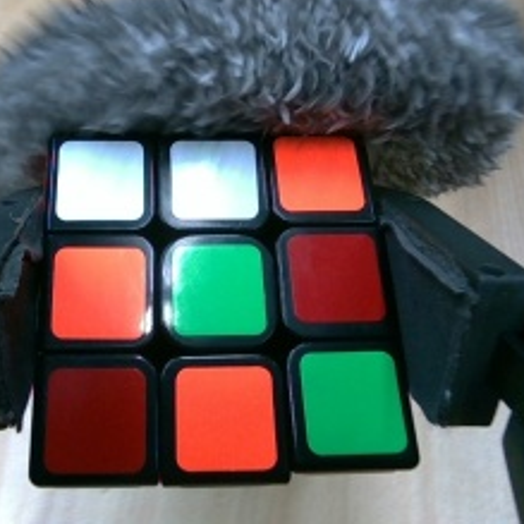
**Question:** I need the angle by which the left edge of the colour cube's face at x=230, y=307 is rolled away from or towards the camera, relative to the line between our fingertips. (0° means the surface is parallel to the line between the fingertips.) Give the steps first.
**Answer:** Normal (right, down, forward): (0.17, -0.31, -0.94)
Line between the fingertips: (0.99, 0.00, 0.17)
Result: 1 degree towards

